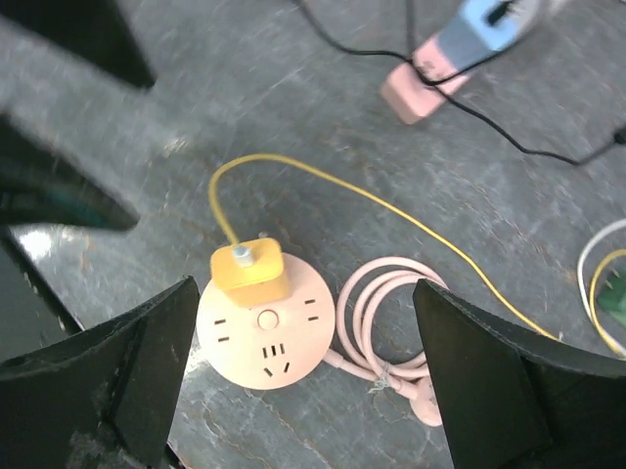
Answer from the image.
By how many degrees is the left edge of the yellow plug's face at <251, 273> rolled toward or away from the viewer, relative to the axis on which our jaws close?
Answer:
away by 1°
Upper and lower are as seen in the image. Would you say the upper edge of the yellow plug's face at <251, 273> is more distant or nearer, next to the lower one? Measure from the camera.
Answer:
more distant
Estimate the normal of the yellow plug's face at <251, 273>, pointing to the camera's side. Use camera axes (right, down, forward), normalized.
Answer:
x=0.00, y=-0.39, z=-0.92
